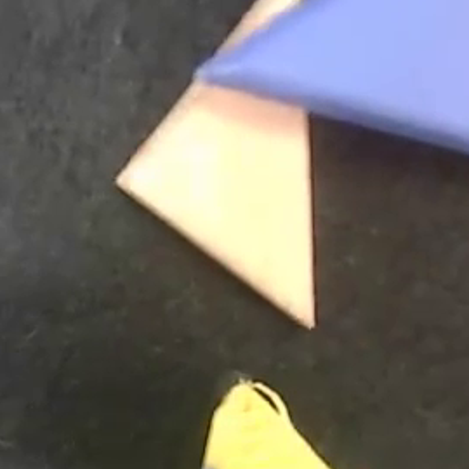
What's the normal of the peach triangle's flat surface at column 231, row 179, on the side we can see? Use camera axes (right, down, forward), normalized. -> (0.29, 0.17, -0.94)
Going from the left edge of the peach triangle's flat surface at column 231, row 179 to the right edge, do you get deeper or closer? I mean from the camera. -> deeper
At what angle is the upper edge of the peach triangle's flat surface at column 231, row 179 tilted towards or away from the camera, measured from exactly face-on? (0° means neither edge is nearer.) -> 6 degrees towards the camera
